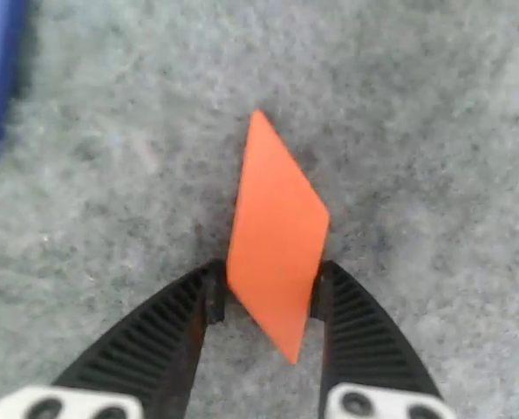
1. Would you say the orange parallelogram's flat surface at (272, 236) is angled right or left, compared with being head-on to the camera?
right
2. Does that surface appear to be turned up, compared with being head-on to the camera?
no
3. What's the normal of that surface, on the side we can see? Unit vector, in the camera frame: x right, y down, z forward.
x=0.19, y=0.24, z=-0.95
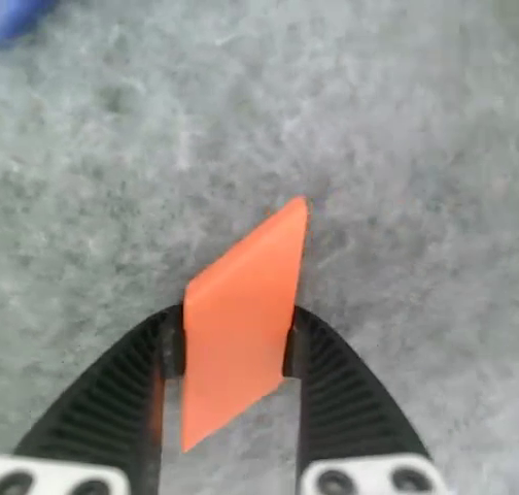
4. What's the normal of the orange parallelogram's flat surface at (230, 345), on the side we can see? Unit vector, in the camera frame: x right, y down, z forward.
x=0.16, y=0.44, z=-0.88
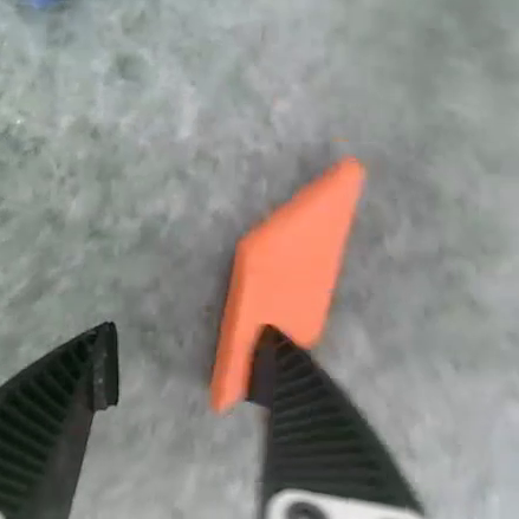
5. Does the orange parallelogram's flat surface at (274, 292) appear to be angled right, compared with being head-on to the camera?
yes
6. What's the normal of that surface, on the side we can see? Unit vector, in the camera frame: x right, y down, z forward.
x=0.48, y=0.40, z=-0.78
